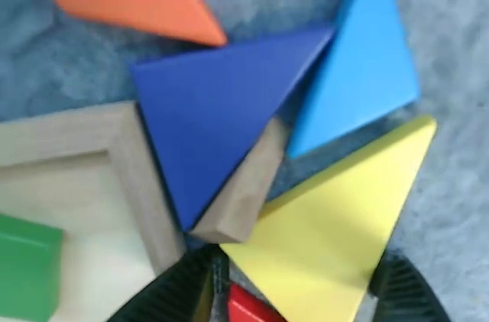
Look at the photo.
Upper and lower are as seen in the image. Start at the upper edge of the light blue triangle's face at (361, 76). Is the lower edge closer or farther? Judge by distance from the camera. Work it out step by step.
Normal (right, down, forward): (-0.02, 0.44, -0.90)
Result: farther
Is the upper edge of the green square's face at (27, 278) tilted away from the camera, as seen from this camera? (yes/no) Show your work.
Normal (right, down, forward): (-0.01, 0.40, -0.92)
Result: no
